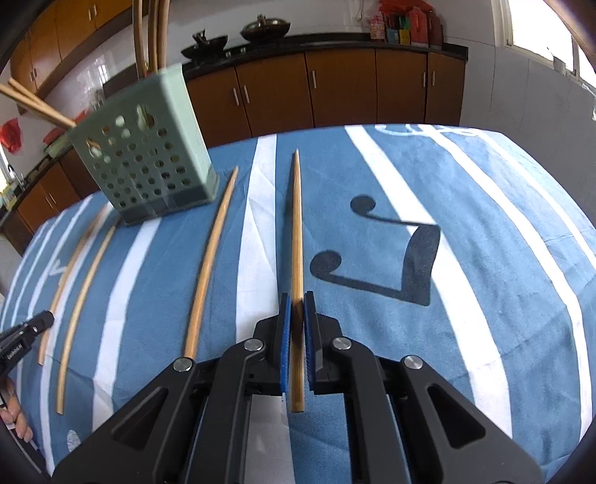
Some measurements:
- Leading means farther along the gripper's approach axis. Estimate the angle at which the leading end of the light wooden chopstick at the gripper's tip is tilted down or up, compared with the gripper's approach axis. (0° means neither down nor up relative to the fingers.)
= 32 deg up.
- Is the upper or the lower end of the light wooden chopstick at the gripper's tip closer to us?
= The lower end.
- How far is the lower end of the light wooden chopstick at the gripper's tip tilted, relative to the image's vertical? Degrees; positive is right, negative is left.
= 0
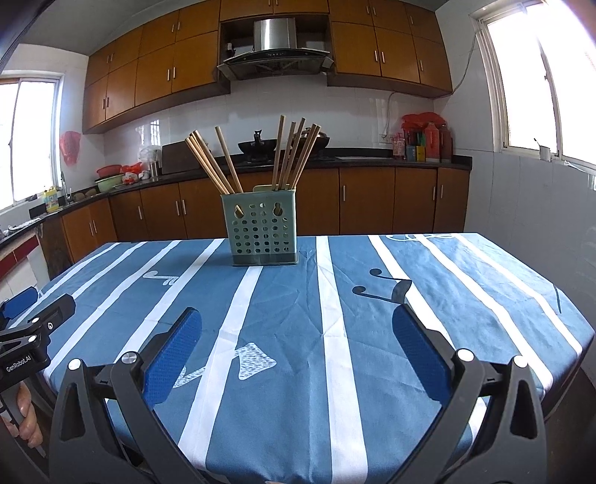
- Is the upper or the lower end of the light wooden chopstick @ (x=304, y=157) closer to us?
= The upper end.
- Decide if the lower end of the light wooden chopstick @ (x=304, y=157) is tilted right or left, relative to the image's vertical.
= Left.
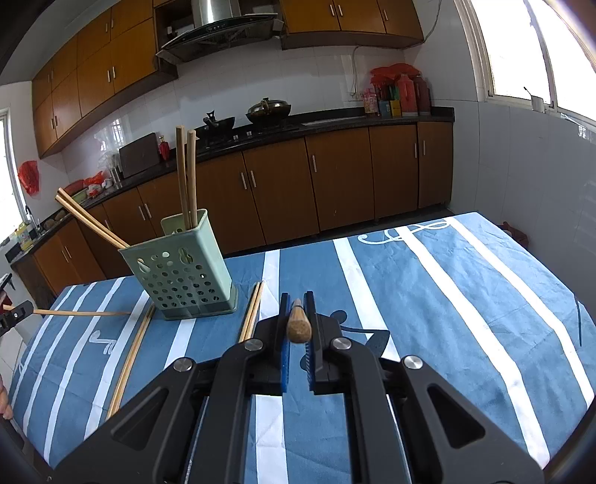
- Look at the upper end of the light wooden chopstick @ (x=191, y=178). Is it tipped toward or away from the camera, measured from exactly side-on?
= Toward the camera.
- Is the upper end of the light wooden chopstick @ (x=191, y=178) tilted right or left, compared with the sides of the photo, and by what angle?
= 2 deg left.
